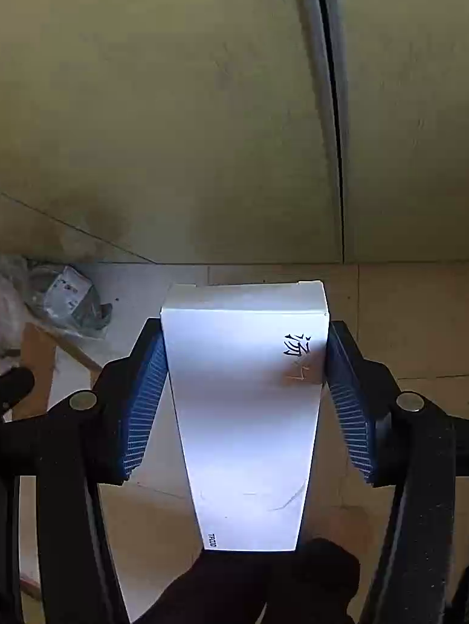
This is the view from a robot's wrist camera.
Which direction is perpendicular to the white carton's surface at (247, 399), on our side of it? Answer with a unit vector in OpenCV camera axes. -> [-0.04, 0.44, -0.90]
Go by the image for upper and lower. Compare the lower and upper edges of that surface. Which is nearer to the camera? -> Upper
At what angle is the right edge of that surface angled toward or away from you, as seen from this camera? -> Toward by 1°
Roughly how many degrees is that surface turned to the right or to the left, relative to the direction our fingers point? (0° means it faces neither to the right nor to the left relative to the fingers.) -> Left by 1°
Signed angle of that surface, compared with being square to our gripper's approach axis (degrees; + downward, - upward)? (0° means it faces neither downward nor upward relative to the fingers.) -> 0
